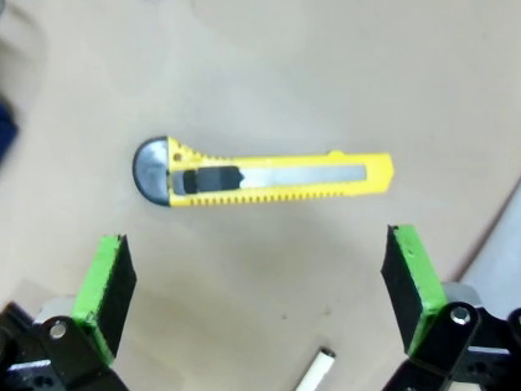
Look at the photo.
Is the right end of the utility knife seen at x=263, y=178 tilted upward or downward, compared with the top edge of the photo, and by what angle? 1 degree upward.
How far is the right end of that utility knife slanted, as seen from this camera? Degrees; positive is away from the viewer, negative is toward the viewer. 18
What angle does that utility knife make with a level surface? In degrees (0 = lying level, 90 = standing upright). 6 degrees.
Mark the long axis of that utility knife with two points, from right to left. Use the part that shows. x=393, y=175 and x=132, y=179
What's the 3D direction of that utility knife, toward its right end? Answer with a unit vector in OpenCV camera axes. x=0.96, y=-0.02, z=0.28
